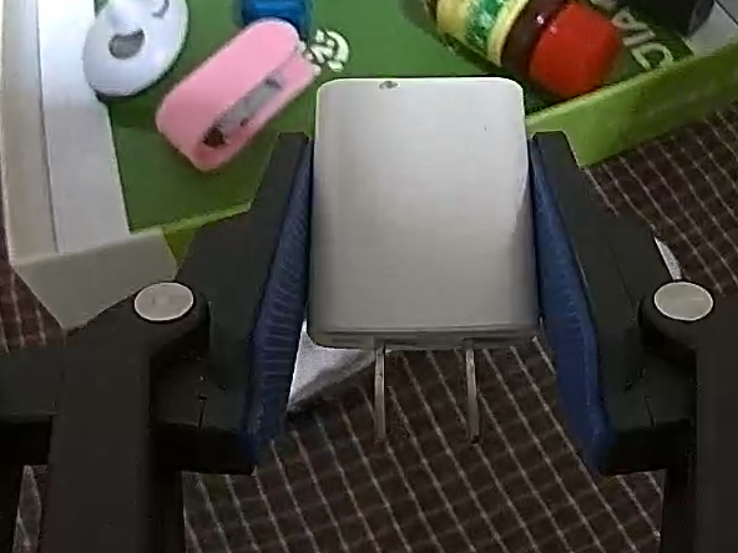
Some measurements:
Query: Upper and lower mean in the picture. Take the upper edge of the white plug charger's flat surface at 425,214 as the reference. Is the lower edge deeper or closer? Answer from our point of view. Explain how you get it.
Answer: Normal (right, down, forward): x=-0.03, y=-0.17, z=-0.99
Result: Closer.
